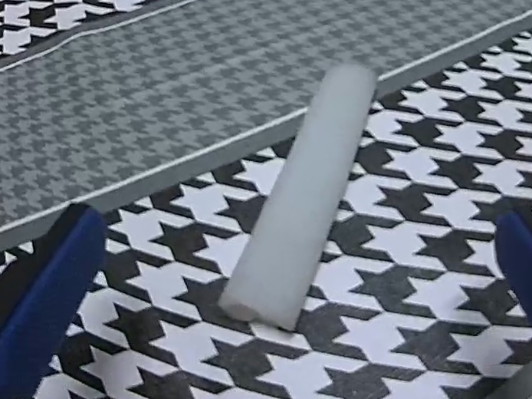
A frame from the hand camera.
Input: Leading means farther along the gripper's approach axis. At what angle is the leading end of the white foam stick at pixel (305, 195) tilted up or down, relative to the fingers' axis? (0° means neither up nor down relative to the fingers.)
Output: 28 degrees up
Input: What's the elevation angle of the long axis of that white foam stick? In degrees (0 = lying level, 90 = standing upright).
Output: 0 degrees
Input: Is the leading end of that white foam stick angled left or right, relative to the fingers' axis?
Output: Right
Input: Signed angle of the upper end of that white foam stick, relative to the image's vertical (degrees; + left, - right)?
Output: -22
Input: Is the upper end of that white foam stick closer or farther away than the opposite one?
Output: Farther away
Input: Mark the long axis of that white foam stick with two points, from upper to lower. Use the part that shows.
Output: (356, 62) and (252, 325)
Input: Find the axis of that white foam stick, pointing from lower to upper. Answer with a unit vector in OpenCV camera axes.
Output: [0.36, -0.80, 0.48]
